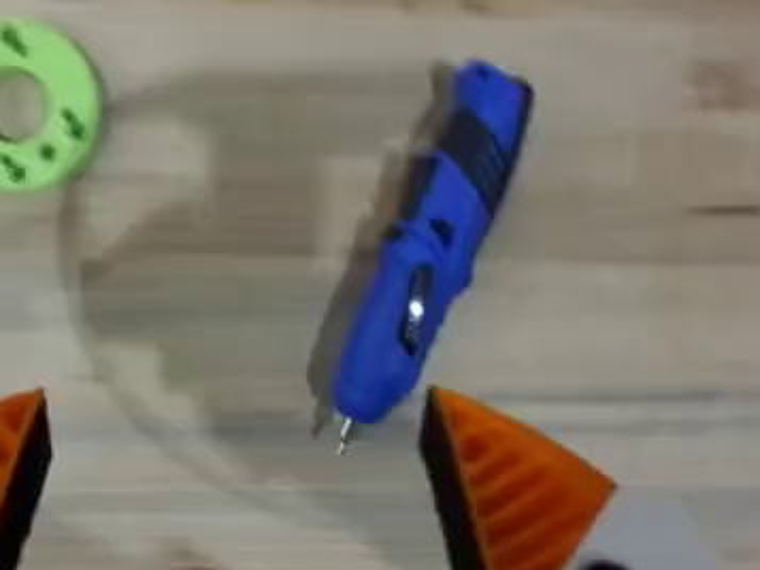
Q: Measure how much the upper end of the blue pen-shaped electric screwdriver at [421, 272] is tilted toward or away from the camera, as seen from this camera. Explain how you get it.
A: Ends: upper [511, 71]; lower [340, 452]
Axis, lower to upper (right, down, forward): x=0.39, y=-0.92, z=0.04
Result: 4° away
